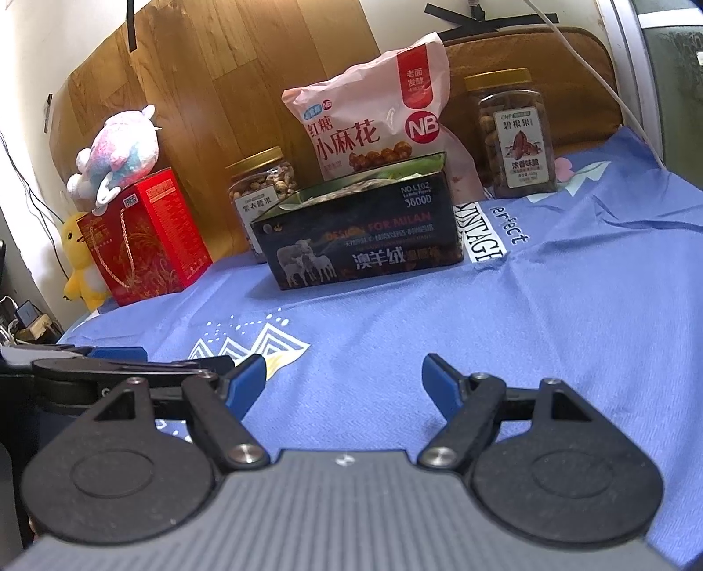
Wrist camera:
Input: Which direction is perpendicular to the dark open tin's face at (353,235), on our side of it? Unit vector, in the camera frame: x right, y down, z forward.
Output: x=-0.29, y=0.50, z=-0.82
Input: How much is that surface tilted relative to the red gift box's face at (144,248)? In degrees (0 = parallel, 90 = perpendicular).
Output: 11°
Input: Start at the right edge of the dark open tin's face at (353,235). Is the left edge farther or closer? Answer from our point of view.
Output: Farther
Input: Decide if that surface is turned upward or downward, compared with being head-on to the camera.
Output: Downward
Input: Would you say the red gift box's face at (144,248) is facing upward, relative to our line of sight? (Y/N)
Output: N
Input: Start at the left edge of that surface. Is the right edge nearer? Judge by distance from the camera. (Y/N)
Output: Y
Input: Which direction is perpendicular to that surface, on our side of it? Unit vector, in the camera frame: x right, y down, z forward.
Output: x=-0.11, y=0.49, z=-0.86
